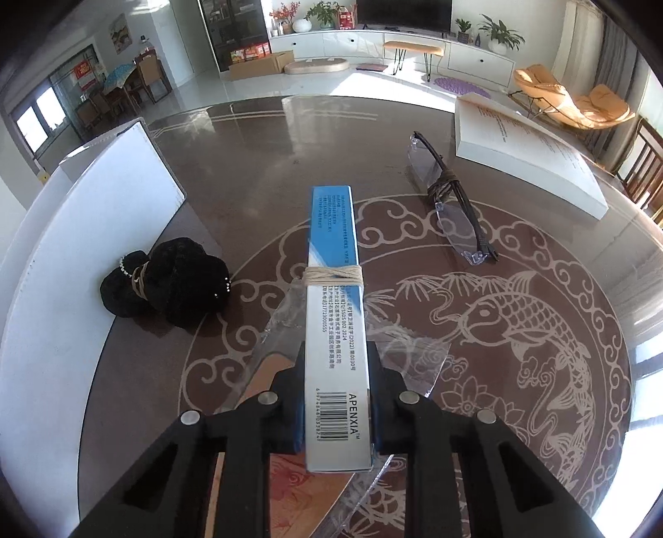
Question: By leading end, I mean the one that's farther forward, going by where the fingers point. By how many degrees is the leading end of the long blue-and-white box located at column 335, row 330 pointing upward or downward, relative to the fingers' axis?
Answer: 42 degrees up

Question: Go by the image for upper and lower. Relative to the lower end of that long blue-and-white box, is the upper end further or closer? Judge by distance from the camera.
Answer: Further

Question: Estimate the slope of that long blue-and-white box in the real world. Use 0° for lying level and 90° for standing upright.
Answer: 6 degrees

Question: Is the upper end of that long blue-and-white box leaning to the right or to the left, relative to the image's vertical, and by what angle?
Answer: 1 degree left

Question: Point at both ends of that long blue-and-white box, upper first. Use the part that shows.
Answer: column 332, row 185 and column 338, row 472

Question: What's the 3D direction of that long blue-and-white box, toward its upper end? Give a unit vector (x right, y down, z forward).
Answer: (-0.01, -0.80, 0.60)

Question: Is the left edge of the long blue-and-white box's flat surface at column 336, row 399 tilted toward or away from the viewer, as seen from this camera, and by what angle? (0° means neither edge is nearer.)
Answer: 2 degrees away

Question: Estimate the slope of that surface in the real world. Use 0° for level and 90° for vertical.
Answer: 9 degrees

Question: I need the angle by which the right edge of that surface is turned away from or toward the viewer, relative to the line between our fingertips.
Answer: 2 degrees toward

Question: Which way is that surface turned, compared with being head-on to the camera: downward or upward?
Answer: Up

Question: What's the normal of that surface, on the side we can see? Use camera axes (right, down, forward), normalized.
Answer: (-0.05, -0.62, -0.78)

